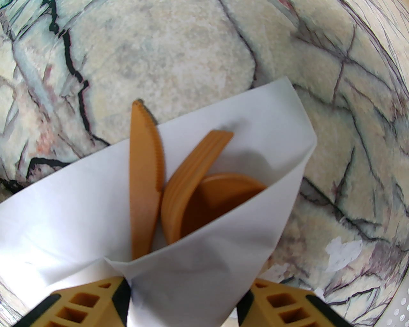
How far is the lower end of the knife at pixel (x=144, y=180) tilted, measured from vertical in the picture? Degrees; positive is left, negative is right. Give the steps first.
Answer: Ends: lower (x=145, y=259); upper (x=147, y=100)
Result: 1
